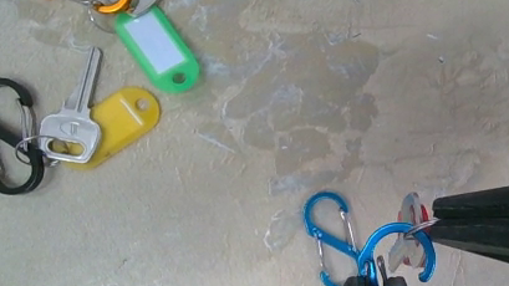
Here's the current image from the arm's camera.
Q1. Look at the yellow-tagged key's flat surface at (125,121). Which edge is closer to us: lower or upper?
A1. The lower edge

